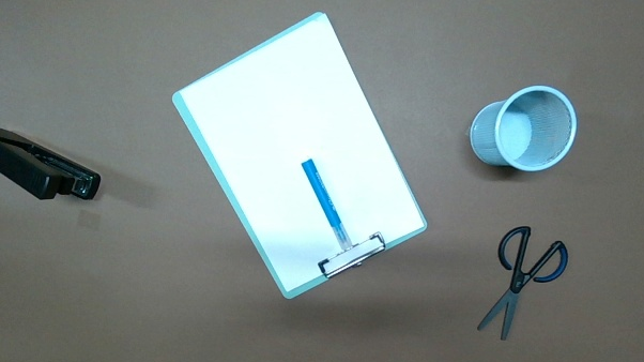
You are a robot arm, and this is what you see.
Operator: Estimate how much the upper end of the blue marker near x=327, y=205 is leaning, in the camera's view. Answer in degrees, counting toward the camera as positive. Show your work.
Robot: Ends: upper x=305, y=161; lower x=348, y=248
Axis, lower to upper (right, down, forward): [-0.43, -0.90, -0.05]
Result: 7
